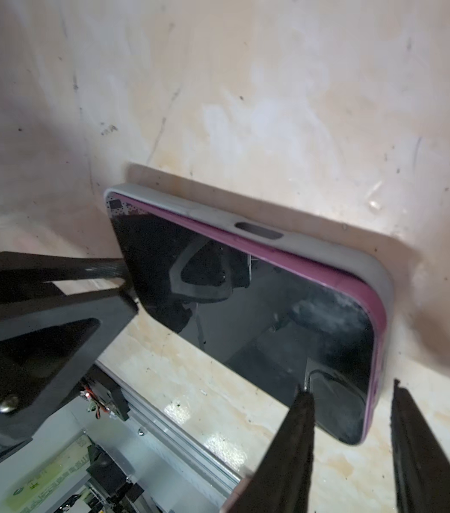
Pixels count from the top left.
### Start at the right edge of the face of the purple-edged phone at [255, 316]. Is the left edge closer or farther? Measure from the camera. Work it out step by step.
Normal (right, down, forward): (-0.74, 0.44, -0.51)
Result: farther

